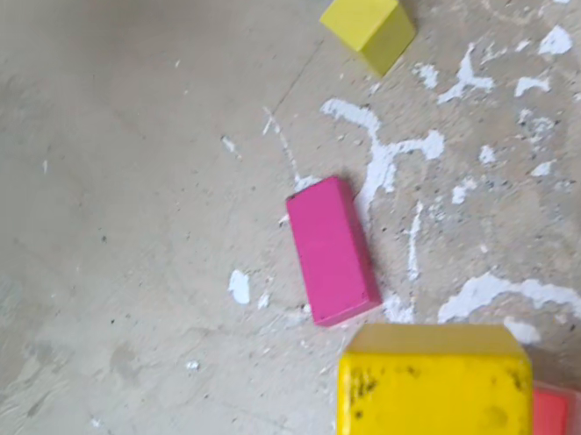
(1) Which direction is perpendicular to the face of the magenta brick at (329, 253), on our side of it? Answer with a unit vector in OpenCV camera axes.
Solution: (-0.49, -0.21, -0.84)
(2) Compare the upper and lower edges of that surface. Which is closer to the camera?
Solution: Lower
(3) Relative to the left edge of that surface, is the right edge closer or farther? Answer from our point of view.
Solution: Closer
